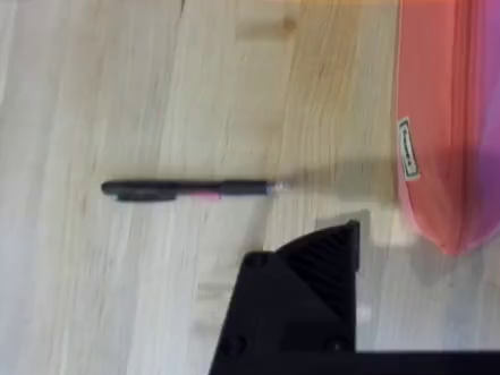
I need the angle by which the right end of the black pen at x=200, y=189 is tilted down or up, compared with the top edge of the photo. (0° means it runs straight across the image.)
2° up.
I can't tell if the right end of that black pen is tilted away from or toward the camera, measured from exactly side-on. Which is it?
Toward the camera.
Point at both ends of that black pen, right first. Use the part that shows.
x=286, y=186 and x=101, y=192
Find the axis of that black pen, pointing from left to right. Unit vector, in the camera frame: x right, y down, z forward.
x=0.93, y=-0.03, z=-0.36
